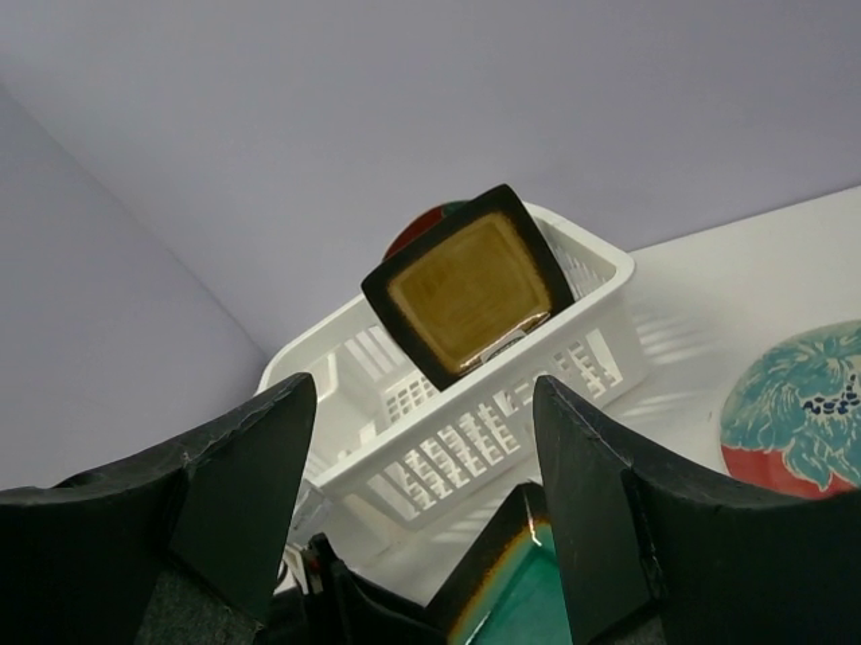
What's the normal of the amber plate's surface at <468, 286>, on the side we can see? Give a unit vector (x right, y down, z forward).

(0.20, 0.44, -0.88)

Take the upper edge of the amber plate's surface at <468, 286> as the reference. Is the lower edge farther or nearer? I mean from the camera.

farther

